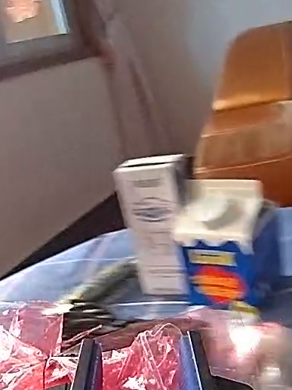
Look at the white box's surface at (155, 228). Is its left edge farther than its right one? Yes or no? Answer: yes
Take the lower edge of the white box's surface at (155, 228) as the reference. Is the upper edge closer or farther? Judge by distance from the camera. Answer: closer
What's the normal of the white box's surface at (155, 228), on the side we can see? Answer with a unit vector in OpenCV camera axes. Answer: [-0.39, 0.32, -0.86]
